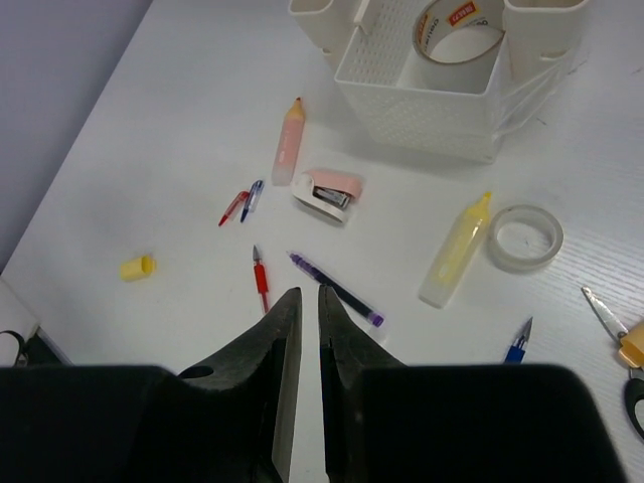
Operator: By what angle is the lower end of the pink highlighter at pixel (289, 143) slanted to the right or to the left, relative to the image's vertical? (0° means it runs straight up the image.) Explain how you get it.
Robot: Ends: lower (279, 186); upper (299, 97)
Result: 13 degrees left
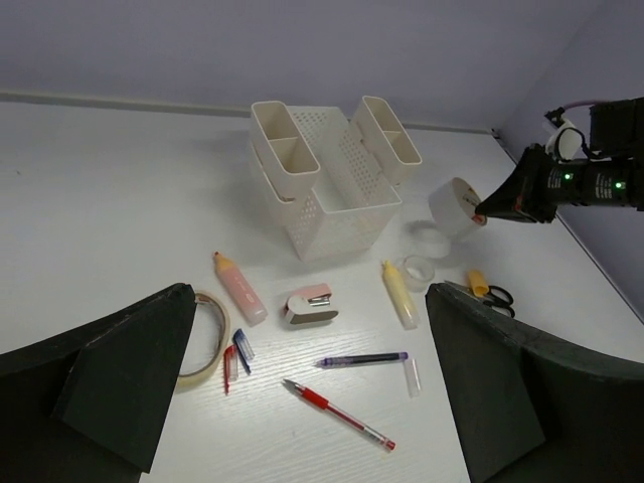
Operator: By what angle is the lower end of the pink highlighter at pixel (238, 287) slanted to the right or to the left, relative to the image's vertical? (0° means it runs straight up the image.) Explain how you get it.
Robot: Ends: lower (261, 321); upper (215, 252)
Result: 34 degrees right
